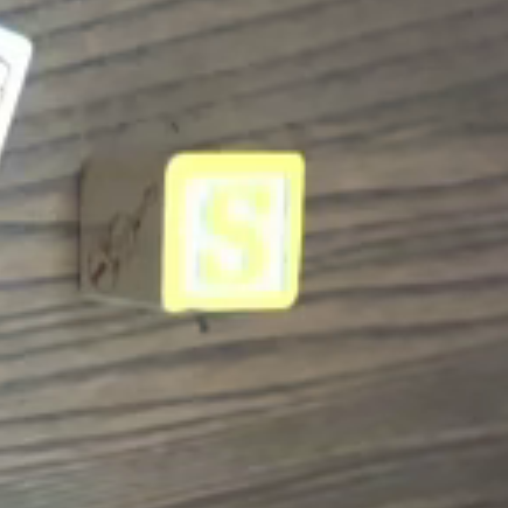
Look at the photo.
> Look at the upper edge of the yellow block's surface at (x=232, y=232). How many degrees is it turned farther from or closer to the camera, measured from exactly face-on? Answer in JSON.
{"direction": "closer", "degrees": 3}
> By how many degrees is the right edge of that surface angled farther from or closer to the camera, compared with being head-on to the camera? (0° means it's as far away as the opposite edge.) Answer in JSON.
{"direction": "farther", "degrees": 37}
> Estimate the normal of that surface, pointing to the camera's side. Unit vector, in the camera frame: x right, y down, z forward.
(0.61, 0.06, -0.79)
